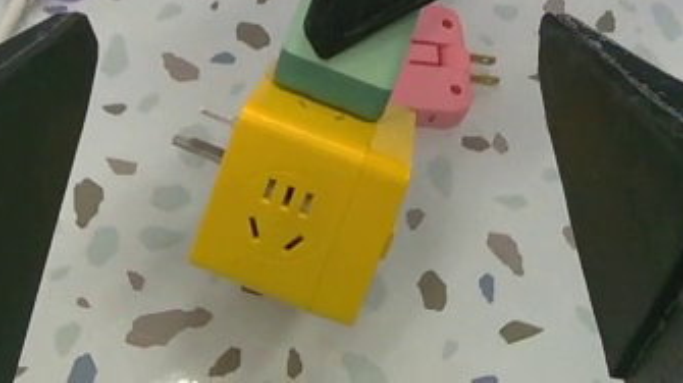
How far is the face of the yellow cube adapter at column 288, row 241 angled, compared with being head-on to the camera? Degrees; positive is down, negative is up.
27
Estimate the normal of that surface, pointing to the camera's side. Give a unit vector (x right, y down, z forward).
[-0.12, 0.40, -0.91]
